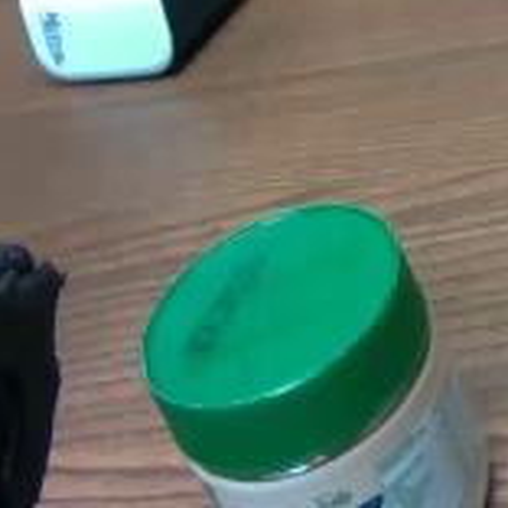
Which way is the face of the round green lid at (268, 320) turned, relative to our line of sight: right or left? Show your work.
Normal (right, down, forward): [-0.40, -0.72, -0.56]
Result: Left
